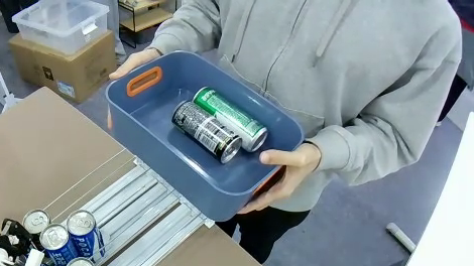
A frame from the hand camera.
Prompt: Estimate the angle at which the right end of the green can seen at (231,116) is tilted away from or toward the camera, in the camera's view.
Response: toward by 21°

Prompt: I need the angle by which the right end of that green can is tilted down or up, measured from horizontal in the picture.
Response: down by 38°

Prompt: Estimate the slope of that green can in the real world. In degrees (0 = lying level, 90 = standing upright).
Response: 3°

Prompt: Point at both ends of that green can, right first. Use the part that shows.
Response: (263,142) and (198,91)

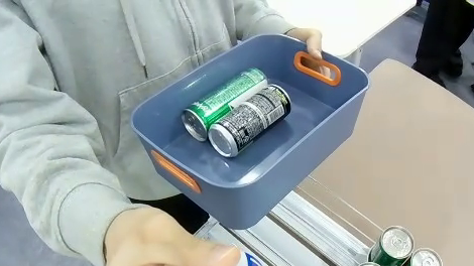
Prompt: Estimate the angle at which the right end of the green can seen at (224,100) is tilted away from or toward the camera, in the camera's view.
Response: away by 27°

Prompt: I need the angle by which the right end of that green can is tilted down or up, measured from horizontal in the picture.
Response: up by 36°

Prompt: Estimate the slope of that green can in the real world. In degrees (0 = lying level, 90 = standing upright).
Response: 0°

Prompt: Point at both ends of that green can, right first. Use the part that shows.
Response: (263,73) and (185,129)

